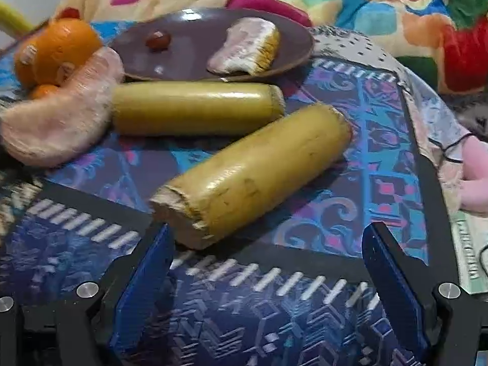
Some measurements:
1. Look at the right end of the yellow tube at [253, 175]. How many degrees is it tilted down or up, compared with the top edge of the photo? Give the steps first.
Ends: right [343, 116]; left [164, 232]
Result: 33 degrees up
